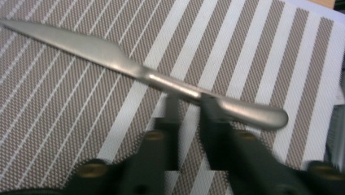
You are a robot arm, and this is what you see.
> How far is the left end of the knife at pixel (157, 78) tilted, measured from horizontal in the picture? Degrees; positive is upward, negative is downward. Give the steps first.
Ends: left (2, 14); right (283, 130)
Result: 22
